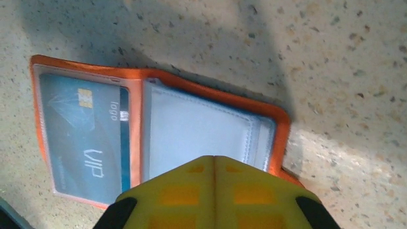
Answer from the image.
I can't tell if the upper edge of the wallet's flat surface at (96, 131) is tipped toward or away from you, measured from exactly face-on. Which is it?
Toward
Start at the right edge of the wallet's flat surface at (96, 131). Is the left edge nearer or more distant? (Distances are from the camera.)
More distant
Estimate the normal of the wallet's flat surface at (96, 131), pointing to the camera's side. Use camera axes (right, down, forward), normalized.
(-0.24, 0.44, -0.86)
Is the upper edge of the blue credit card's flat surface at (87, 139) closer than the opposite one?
Yes
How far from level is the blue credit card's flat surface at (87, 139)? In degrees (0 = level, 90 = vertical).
18 deg
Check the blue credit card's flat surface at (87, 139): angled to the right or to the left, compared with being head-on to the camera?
Left
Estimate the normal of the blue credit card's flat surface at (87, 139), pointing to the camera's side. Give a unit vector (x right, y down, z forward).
(-0.24, 0.45, -0.86)
